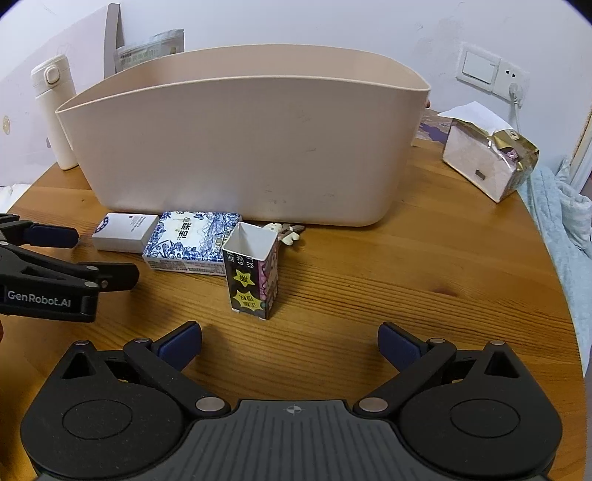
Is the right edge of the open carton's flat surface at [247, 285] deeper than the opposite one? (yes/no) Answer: no
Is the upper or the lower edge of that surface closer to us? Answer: the upper edge
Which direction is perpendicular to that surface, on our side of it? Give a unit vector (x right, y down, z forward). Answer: (-0.30, 0.60, -0.75)
